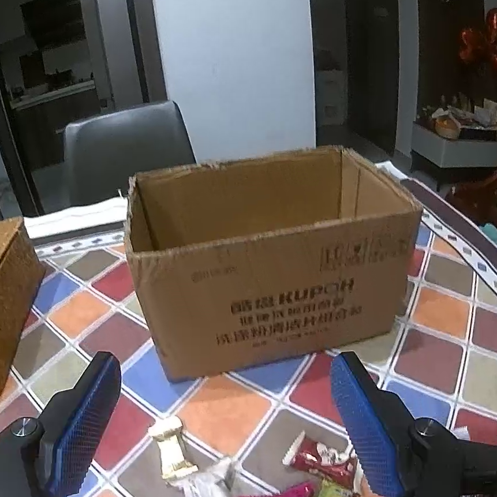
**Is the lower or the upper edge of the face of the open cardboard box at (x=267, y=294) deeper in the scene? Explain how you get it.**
Normal (right, down, forward): (0.22, 0.57, -0.79)
Result: lower

